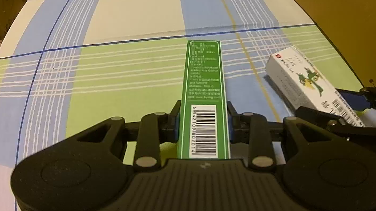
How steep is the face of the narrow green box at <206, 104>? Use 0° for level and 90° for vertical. 8°.
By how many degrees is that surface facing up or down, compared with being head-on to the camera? 33° up.
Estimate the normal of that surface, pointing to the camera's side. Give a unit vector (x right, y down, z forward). [-0.06, -0.55, -0.84]
